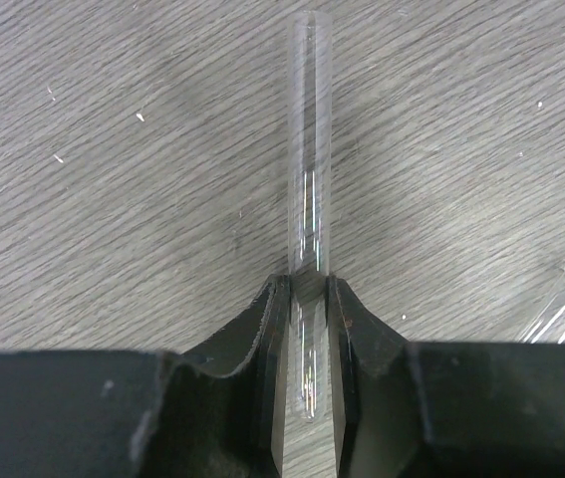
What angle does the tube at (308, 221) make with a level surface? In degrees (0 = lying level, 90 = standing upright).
0°.
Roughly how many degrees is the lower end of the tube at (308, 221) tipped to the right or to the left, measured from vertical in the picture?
0°.
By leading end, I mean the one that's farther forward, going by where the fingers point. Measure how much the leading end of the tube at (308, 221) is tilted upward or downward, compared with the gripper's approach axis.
51° up.
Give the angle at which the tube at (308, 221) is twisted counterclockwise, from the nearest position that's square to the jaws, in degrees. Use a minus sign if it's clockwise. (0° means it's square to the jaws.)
0
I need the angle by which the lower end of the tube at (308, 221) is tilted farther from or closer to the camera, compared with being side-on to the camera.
10° farther.
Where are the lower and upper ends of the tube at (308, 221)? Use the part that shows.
(308, 420) and (309, 11)
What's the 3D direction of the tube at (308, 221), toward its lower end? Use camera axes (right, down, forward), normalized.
x=0.01, y=0.98, z=0.18
